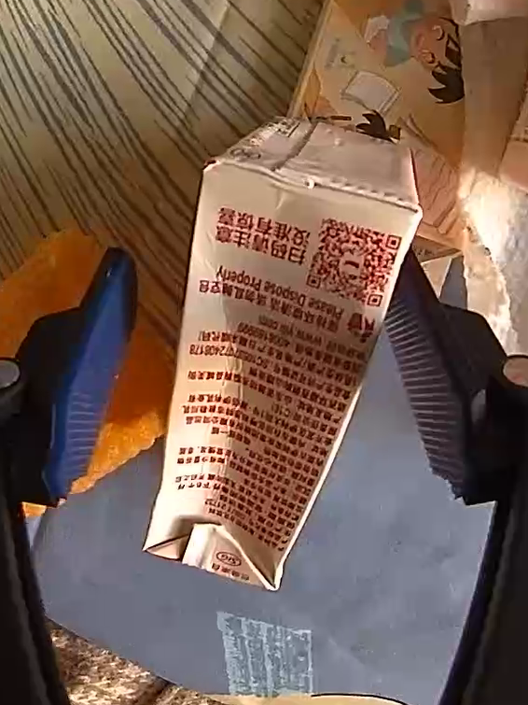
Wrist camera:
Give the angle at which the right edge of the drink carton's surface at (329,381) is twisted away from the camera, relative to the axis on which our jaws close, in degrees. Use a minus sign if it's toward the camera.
-18
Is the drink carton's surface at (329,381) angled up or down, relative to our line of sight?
down
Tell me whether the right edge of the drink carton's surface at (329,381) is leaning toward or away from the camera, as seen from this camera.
toward the camera
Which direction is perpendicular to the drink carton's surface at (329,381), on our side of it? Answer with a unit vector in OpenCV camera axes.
[-0.29, 0.52, -0.81]
